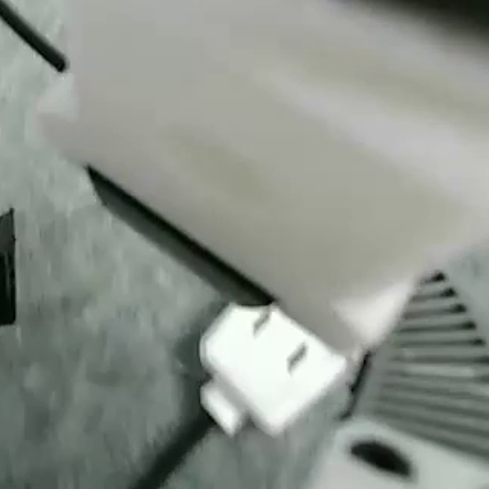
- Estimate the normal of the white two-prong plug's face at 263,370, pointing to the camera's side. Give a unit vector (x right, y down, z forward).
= [-0.05, -0.28, -0.96]
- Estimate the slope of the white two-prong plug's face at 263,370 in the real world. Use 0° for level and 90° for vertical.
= 1°
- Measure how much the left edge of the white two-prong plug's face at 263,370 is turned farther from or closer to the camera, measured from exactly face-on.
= 2° farther from the camera
